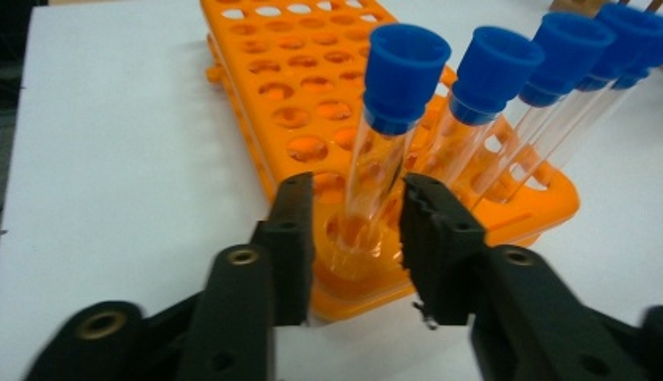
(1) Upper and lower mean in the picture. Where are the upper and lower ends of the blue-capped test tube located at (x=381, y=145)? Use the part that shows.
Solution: (x=415, y=27) and (x=349, y=253)
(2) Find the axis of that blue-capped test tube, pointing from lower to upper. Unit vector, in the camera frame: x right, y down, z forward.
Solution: x=0.09, y=-0.59, z=-0.80
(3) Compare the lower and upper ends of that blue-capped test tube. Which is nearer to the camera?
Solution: upper
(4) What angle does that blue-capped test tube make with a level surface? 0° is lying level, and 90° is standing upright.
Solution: 87°
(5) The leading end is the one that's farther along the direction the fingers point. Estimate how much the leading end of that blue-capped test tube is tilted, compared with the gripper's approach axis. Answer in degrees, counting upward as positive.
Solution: -54
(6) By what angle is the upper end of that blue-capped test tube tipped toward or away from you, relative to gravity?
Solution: 3° toward
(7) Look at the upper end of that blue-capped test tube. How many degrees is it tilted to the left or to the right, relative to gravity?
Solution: 0°
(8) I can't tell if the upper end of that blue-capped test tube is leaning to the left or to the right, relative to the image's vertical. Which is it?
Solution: right
